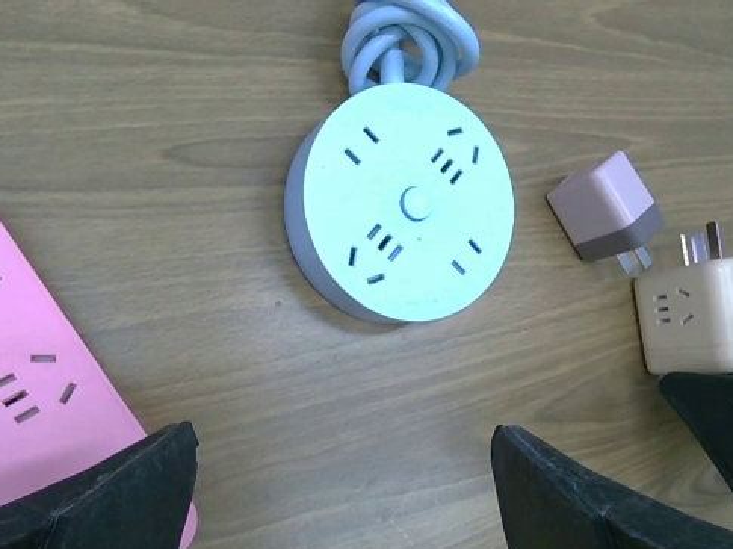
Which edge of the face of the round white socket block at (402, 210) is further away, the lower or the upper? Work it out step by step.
Normal (right, down, forward): (0.37, -0.09, -0.92)
Result: The upper edge.

